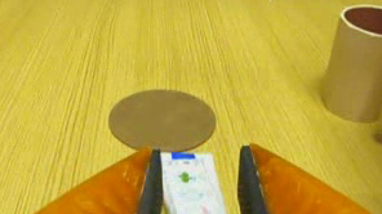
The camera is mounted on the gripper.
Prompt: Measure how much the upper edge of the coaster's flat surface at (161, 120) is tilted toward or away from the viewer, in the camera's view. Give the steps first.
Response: Normal (right, down, forward): [0.03, -0.77, -0.64]
Result: Away by 48 deg.

